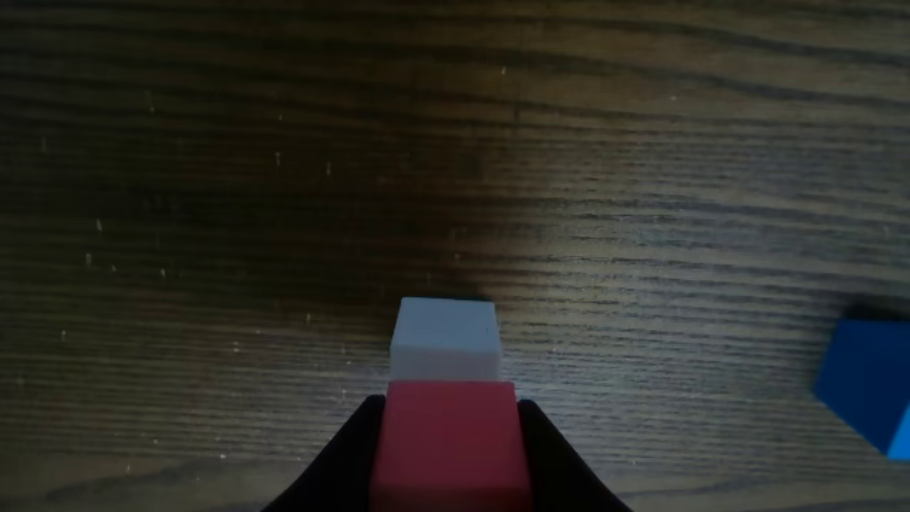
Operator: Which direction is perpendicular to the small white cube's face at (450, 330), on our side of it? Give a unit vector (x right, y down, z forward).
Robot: [0.07, -0.92, -0.39]
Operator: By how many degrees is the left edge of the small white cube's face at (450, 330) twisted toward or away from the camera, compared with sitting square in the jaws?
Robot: 4 deg toward the camera
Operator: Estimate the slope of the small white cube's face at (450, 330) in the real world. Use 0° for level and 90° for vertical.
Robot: 86 deg
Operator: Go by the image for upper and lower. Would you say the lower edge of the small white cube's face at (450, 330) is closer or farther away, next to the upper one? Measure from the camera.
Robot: closer
